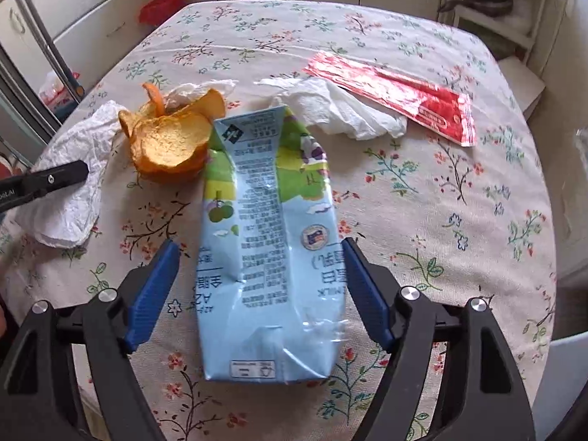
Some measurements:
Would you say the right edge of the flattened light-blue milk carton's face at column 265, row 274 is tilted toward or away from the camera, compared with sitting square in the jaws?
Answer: Toward the camera.
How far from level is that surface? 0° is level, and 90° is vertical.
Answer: 3 deg.
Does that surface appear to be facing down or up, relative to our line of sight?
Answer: Up.
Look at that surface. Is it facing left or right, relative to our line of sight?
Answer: Left.
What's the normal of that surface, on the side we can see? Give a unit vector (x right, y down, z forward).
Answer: (-0.09, -0.41, -0.91)
